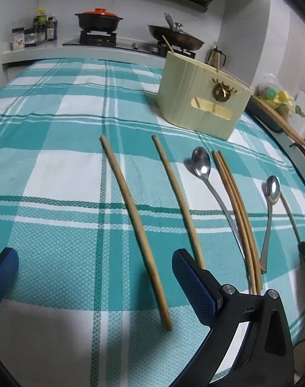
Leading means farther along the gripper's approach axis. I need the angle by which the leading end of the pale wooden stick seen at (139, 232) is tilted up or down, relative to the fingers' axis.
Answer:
38 degrees up
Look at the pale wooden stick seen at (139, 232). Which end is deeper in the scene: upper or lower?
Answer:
the upper end
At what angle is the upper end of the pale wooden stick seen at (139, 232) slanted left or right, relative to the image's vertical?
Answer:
19 degrees left
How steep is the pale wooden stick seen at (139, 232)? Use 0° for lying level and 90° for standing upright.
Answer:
1 degree
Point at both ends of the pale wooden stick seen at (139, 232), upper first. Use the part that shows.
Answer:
(102, 135) and (170, 331)
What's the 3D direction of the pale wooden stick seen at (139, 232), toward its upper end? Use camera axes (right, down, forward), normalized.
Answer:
[-0.37, -0.78, 0.51]
